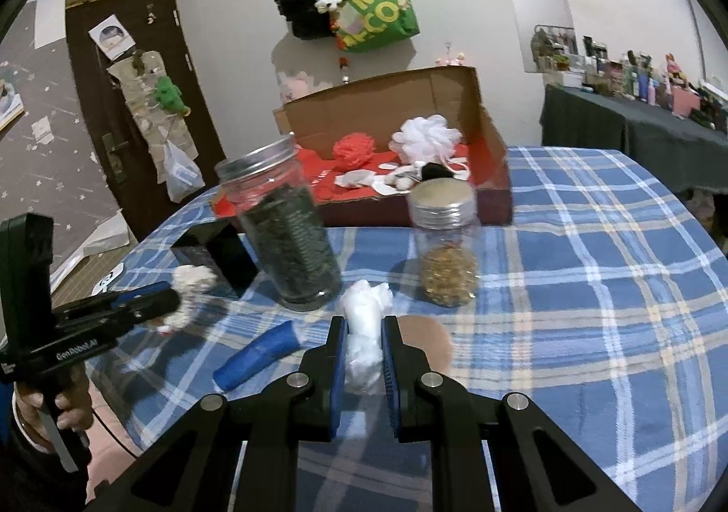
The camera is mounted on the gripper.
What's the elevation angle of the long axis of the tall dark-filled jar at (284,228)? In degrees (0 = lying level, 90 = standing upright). 87°.
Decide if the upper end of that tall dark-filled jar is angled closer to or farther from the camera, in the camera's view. Closer to the camera.
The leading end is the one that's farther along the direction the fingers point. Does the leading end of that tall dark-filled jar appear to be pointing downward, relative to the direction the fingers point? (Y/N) Y
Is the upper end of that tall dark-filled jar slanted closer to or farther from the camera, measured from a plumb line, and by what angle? 2° farther from the camera.
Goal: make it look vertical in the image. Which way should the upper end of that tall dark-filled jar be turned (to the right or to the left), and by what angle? Turn it 26° to the right.
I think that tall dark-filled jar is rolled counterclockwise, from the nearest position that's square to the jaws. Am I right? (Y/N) Y
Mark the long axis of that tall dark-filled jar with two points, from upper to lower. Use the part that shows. (248,151) and (323,305)
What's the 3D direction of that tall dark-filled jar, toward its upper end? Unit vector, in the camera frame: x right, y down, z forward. [-0.28, -0.78, -0.56]
